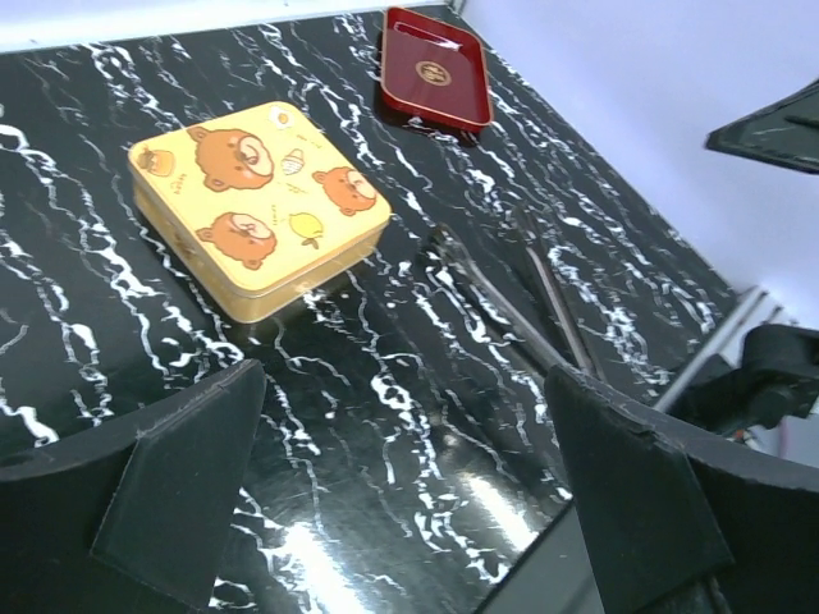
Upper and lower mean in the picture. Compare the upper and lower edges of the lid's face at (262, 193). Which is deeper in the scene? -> The upper edge
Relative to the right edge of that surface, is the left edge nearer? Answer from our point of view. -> Yes
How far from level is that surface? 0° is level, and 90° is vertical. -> 0°
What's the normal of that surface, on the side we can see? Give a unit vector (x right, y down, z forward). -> x=0.33, y=-0.50, z=-0.80
